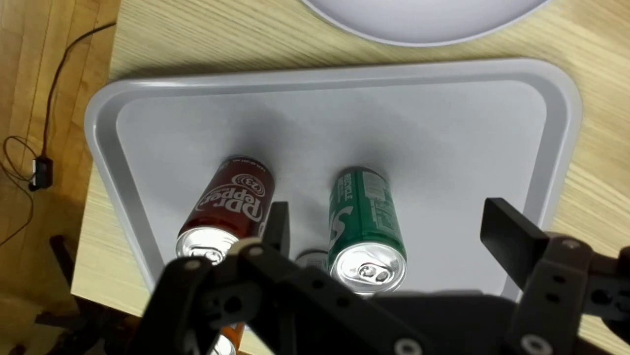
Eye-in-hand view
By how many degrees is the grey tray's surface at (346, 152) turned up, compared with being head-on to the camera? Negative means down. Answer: -26
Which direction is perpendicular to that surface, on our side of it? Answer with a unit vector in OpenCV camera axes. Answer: [-0.08, 0.50, -0.86]
